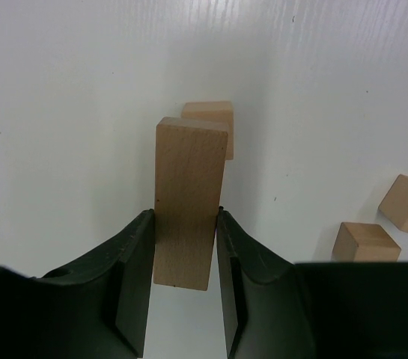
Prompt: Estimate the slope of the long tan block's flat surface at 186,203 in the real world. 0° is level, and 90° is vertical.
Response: 3°

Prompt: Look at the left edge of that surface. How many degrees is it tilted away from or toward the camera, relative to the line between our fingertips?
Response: Away by 6°

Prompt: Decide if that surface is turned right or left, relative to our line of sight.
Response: Left

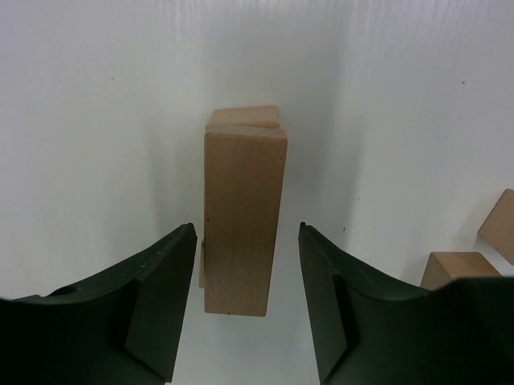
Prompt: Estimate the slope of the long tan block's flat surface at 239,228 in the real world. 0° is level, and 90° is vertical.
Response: 2°

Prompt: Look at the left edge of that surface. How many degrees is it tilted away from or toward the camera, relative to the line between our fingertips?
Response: Toward by 1°

